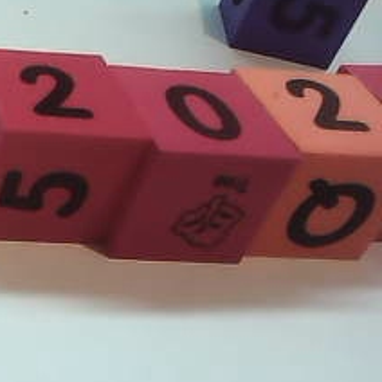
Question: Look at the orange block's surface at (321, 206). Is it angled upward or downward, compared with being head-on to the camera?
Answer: Down.

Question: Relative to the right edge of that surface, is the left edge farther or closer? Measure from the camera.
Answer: Closer.

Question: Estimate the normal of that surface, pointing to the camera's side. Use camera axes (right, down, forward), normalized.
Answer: x=0.36, y=0.67, z=-0.65

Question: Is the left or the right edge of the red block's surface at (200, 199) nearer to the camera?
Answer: Left.

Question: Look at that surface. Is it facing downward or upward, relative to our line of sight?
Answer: Down.

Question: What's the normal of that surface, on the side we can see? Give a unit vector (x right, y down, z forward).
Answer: x=0.36, y=0.66, z=-0.66

